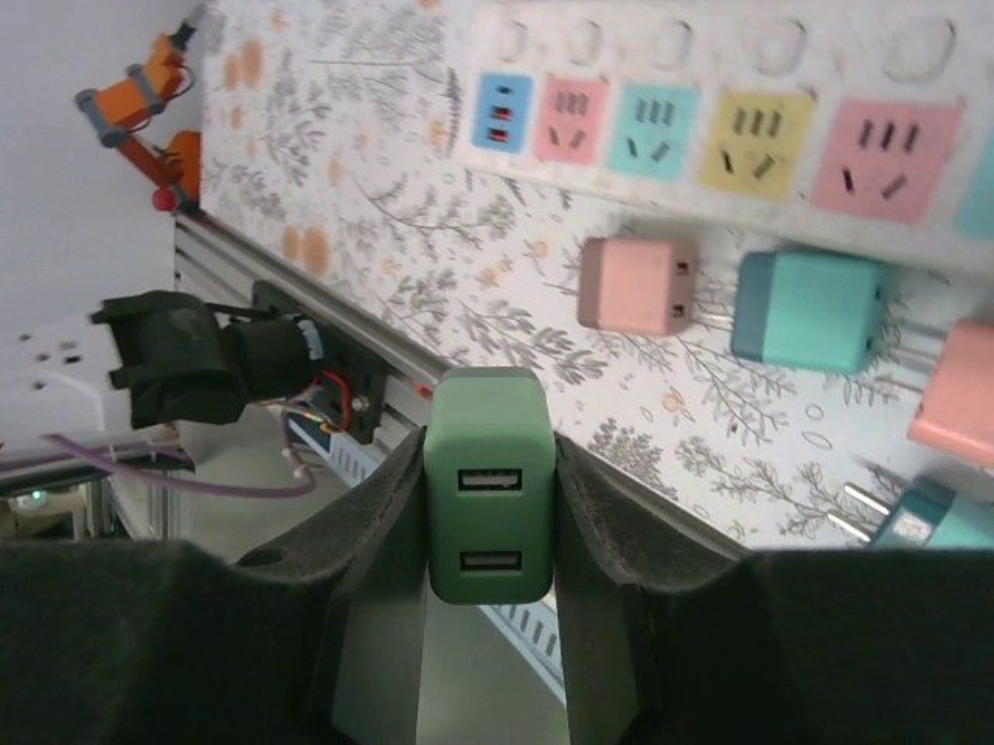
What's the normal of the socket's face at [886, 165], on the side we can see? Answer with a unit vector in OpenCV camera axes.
[-0.70, 0.14, -0.70]
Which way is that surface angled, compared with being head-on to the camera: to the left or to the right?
To the left.
